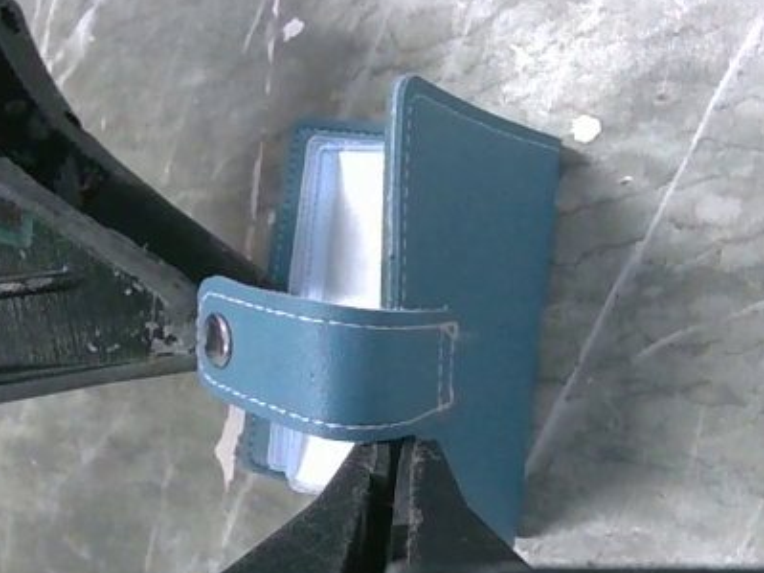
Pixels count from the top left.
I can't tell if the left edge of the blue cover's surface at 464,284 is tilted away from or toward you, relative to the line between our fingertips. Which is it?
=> Toward.
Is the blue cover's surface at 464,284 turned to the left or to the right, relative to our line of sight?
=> Right.
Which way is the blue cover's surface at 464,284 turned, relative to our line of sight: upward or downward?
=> Down.
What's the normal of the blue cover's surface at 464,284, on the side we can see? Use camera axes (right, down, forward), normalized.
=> (0.81, 0.09, -0.58)
